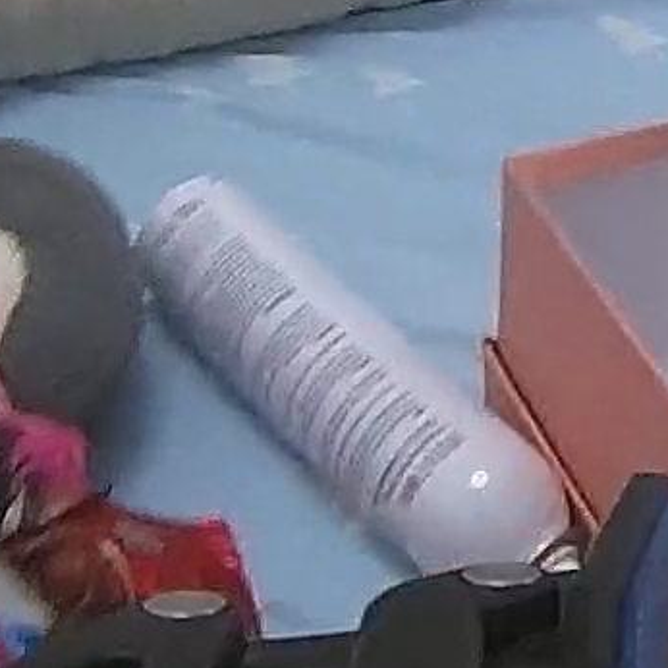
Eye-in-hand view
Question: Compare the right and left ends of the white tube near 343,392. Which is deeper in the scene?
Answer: Left

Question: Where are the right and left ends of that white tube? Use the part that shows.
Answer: 540,568 and 154,208

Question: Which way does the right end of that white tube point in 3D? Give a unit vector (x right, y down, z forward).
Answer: [0.62, 0.56, -0.55]

